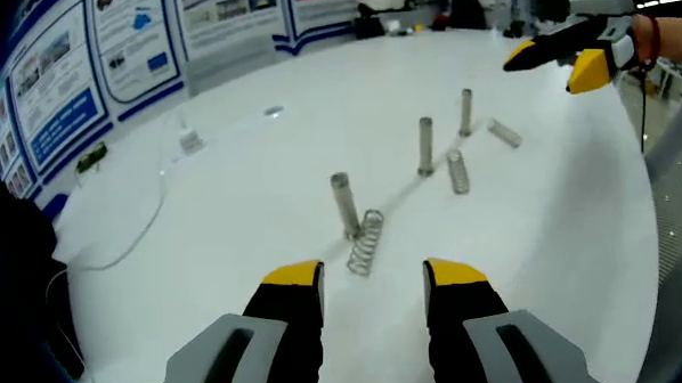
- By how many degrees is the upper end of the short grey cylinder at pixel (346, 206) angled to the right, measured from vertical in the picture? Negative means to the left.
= -15
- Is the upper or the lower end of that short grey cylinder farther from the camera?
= Lower.
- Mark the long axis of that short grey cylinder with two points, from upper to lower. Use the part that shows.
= (337, 172) and (355, 239)
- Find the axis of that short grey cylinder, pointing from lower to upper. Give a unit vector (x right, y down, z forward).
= x=-0.19, y=-0.74, z=-0.64
